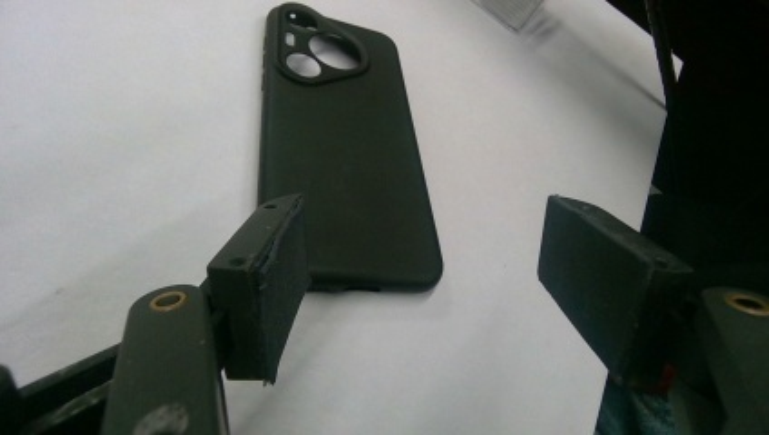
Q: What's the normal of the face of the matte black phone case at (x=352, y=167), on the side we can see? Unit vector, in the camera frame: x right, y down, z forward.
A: (0.38, -0.48, -0.79)
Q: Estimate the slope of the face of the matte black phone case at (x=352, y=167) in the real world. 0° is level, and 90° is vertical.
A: 1 degree
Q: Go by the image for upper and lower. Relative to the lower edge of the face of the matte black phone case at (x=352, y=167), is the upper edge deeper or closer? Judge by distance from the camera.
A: deeper
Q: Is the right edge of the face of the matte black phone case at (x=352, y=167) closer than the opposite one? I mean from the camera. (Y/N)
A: N
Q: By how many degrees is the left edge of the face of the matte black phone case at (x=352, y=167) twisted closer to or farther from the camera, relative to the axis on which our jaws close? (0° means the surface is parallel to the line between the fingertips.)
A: closer to the camera by 22 degrees
